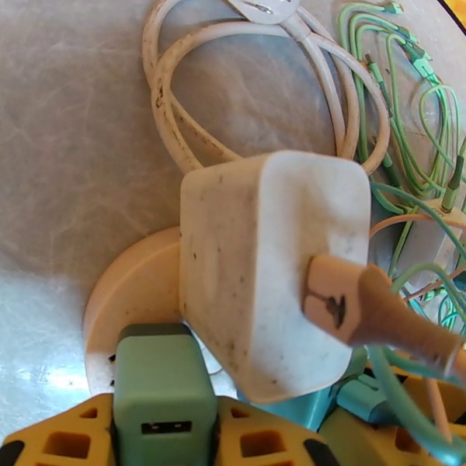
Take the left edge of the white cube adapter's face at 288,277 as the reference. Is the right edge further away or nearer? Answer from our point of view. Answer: Further away
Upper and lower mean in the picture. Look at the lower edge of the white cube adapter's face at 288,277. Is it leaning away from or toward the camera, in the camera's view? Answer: Away from the camera
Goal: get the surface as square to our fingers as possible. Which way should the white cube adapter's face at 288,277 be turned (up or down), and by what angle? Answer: Turn it down by 21°
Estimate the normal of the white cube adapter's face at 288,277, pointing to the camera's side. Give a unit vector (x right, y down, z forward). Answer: [0.35, 0.09, -0.93]
